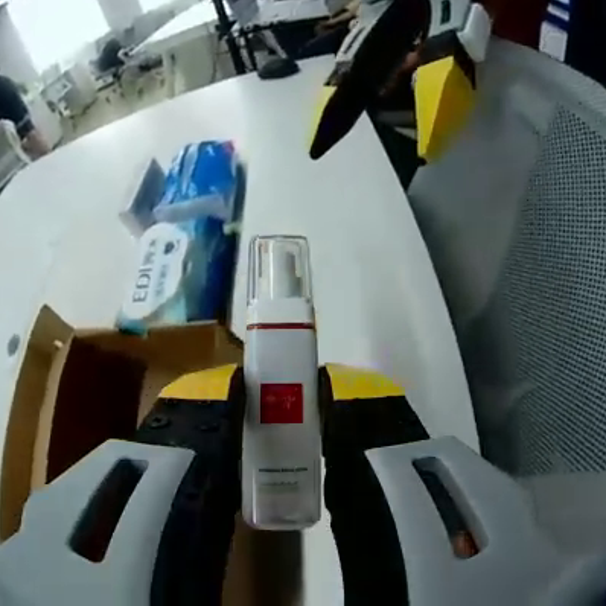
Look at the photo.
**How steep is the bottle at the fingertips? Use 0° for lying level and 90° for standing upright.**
5 deg.

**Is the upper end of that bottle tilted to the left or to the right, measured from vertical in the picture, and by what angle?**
1 deg left.

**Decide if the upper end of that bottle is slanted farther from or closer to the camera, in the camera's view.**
Farther.

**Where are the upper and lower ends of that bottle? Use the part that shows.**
x=278, y=236 and x=284, y=529

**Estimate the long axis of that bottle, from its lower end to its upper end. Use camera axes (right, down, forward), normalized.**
x=-0.06, y=-0.91, z=0.40

